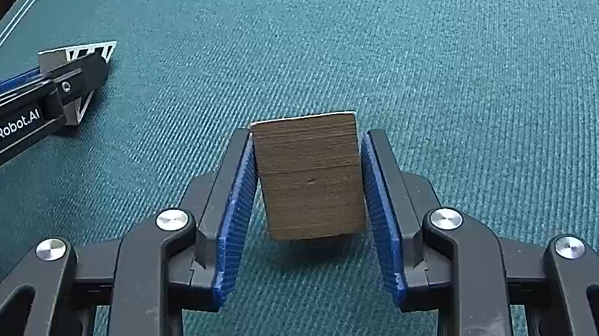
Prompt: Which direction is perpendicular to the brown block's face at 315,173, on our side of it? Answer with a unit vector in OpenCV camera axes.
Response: x=-0.02, y=0.32, z=-0.95

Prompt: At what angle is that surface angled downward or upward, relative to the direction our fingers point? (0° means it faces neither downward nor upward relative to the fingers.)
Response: Up by 14 degrees

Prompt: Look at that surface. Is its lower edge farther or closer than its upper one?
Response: Farther

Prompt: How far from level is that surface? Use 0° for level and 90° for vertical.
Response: 48 degrees

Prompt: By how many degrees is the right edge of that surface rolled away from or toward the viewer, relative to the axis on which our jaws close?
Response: Away by 1 degree

